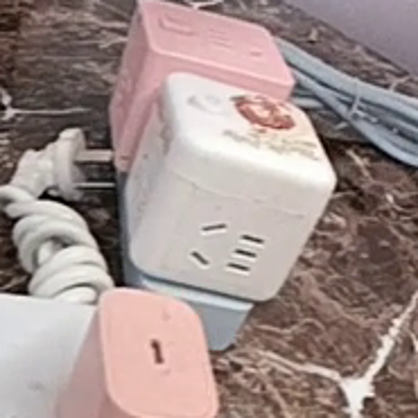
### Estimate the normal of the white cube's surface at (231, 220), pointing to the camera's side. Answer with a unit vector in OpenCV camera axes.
[0.12, 0.56, -0.82]

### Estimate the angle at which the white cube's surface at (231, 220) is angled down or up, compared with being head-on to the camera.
down by 35 deg

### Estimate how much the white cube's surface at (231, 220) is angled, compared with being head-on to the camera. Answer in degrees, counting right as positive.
10

